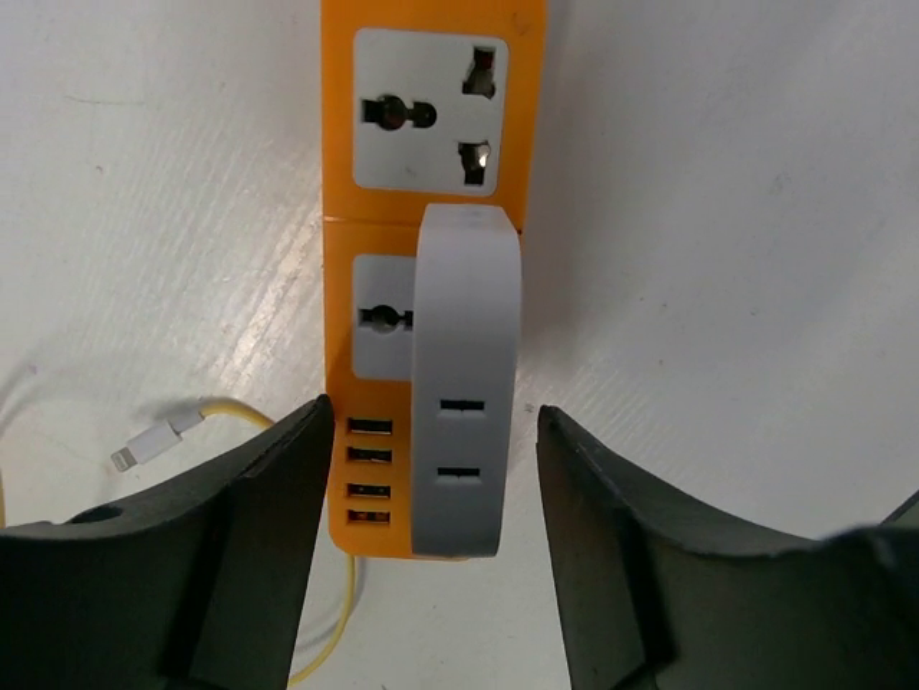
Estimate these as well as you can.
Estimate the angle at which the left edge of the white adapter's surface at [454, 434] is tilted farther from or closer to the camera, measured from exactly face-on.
0°
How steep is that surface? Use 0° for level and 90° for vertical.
0°
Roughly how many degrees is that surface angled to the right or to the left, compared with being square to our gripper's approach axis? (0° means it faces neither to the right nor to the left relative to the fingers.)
right by 1°
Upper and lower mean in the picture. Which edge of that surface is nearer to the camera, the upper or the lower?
upper
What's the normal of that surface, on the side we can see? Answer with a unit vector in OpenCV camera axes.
[0.00, 0.36, -0.93]
